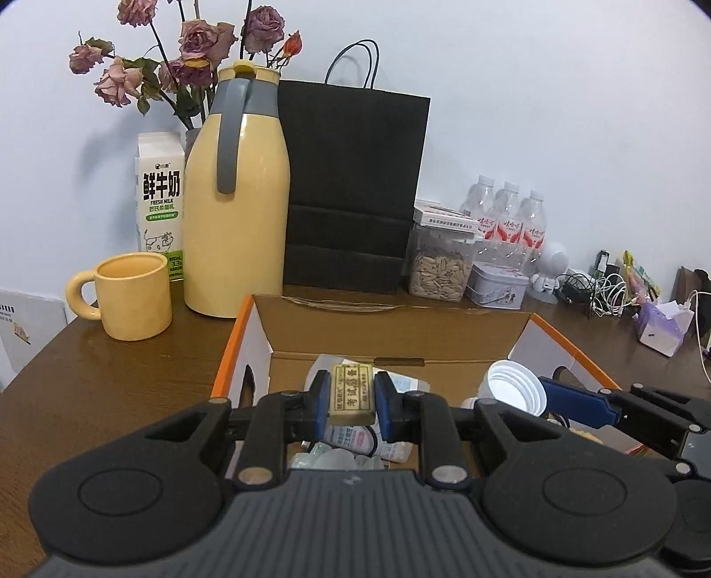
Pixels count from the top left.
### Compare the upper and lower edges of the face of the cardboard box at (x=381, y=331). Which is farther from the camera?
Lower

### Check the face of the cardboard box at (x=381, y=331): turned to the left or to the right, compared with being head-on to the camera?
Right

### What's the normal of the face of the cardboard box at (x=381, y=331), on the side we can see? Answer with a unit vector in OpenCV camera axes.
x=0.14, y=0.39, z=-0.91

